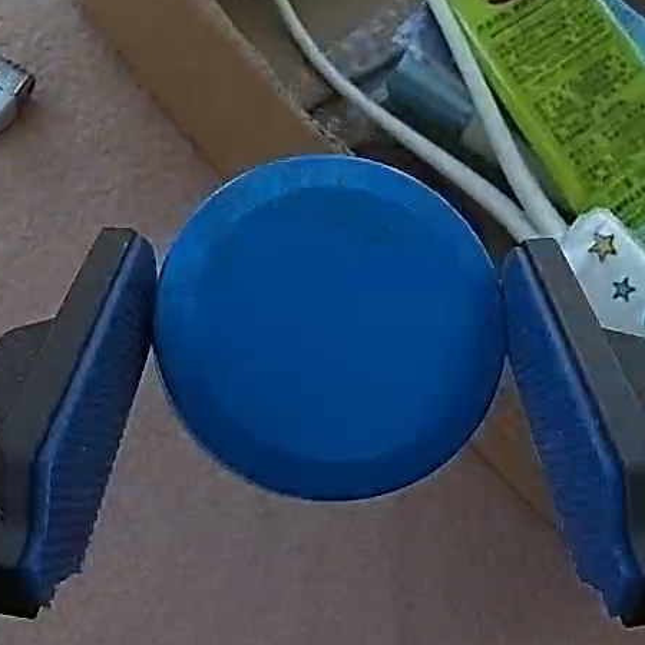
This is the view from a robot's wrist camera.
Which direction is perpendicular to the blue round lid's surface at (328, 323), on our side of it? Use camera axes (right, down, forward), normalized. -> x=0.08, y=-0.02, z=-1.00
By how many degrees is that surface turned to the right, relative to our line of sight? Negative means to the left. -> 5
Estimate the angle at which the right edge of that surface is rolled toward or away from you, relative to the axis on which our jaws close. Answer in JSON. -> {"direction": "away", "degrees": 4}
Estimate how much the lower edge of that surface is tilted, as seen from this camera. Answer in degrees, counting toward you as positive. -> 1
